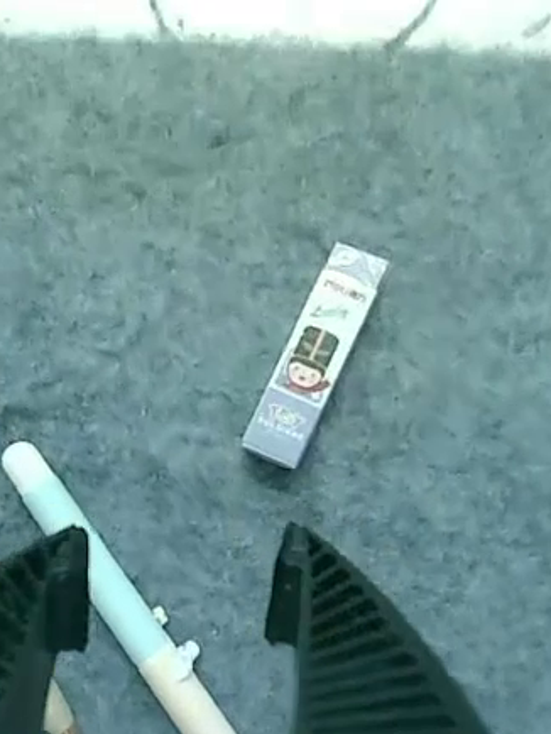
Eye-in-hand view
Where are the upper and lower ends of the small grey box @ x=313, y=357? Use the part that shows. x=363, y=250 and x=267, y=460
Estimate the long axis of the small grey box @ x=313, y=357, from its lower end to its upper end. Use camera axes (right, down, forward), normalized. [0.40, -0.90, 0.16]
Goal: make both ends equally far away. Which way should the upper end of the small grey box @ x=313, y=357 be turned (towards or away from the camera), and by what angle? Turn it towards the camera by 11 degrees
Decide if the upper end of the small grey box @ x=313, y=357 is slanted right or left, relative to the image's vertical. Right
